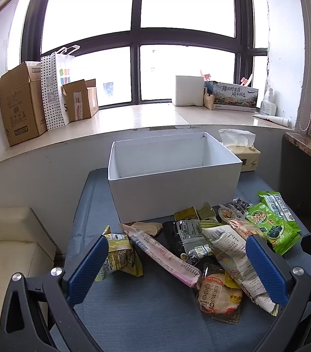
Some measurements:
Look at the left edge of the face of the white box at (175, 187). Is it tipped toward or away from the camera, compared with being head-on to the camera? Toward.
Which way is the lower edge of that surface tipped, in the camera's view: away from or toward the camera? Away.
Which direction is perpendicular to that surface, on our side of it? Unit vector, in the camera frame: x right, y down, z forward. [0.17, 0.53, -0.83]
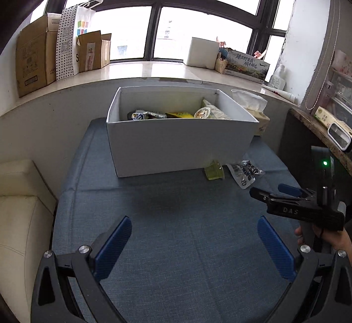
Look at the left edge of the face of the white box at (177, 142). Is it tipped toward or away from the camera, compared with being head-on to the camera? Toward.
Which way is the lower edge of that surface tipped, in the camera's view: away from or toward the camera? Away.
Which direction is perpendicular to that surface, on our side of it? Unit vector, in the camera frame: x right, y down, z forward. [0.23, 0.68, -0.70]
